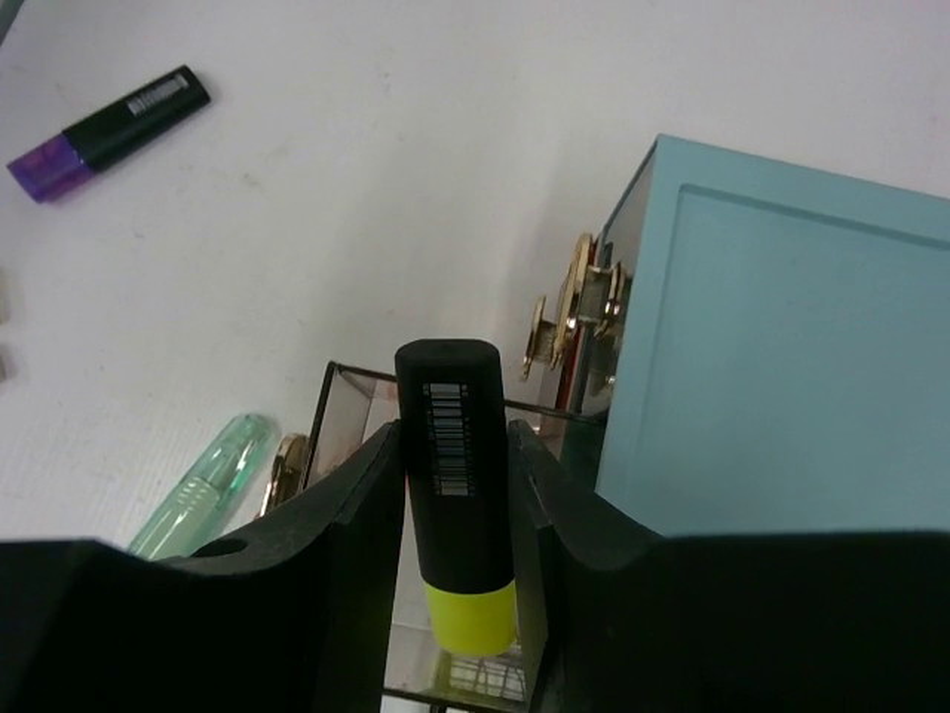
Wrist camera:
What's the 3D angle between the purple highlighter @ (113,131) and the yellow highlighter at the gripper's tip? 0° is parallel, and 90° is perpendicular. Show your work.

Ends: right (198,80); left (22,186)
Axis, left to right (right, down, forward): x=0.77, y=-0.61, z=0.20
Other ends: upper (441,337); lower (477,657)
Other axis, lower to upper: x=-0.08, y=-0.91, z=-0.41
Result: 66°.

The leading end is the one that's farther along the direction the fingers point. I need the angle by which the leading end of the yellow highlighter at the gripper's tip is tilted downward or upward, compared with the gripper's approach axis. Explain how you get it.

Ends: upper (441,337); lower (477,657)
Axis, lower to upper (right, down, forward): x=-0.08, y=-0.91, z=-0.41
Fingers: x=0.00, y=-0.76, z=0.65
Result: 65° upward.

